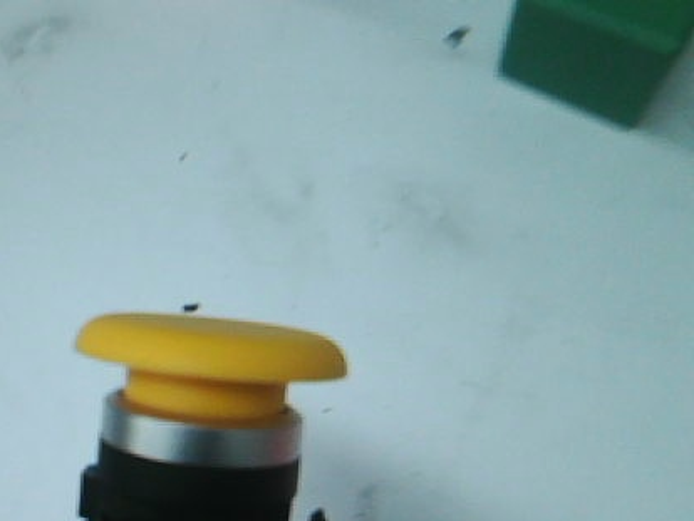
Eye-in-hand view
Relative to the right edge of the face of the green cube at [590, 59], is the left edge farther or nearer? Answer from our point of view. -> Farther.
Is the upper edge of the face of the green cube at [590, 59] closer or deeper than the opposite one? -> Closer.
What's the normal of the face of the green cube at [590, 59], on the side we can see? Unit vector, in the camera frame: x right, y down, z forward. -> (-0.51, 0.82, -0.26)
